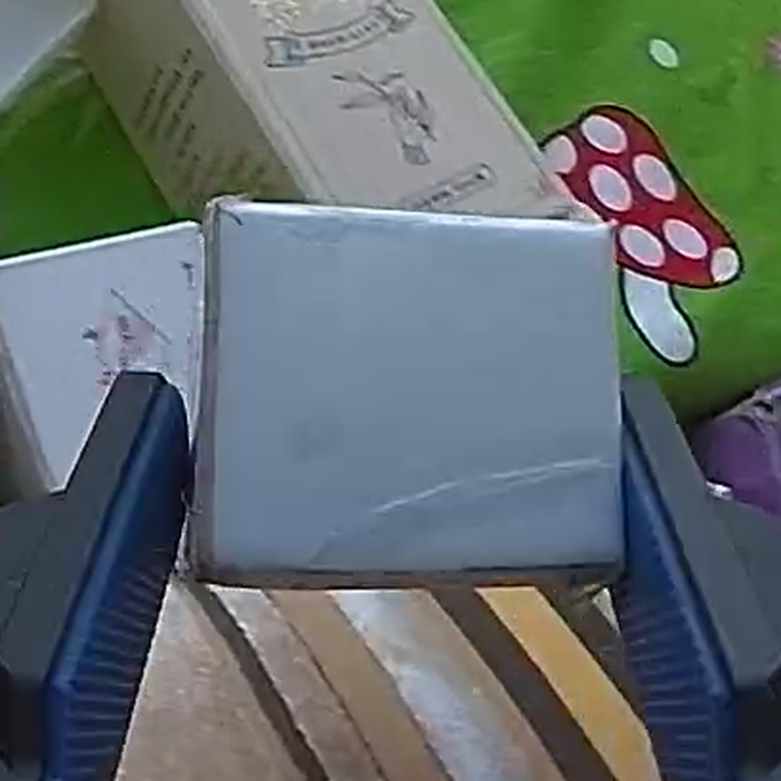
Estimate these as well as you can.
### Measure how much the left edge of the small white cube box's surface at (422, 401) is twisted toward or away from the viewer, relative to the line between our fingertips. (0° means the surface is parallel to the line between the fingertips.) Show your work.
Normal (right, down, forward): (0.19, -0.16, -0.97)
Line between the fingertips: (1.00, 0.00, 0.02)
Result: toward by 9°

